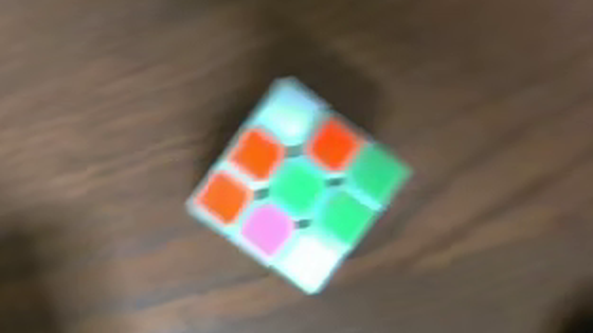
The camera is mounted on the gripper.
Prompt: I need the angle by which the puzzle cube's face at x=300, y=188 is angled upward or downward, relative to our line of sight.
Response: Up by 3 degrees

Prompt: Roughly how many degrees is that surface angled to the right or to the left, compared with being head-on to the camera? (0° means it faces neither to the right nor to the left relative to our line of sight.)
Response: Right by 8 degrees

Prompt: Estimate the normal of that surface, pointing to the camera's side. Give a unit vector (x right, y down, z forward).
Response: [0.13, -0.08, -0.99]

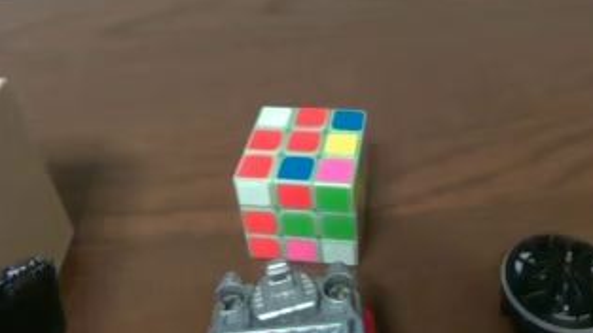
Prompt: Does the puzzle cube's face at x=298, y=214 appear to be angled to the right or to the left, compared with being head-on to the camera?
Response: Left

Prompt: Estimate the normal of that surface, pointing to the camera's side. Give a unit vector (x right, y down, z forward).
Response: [-0.19, 0.69, -0.70]

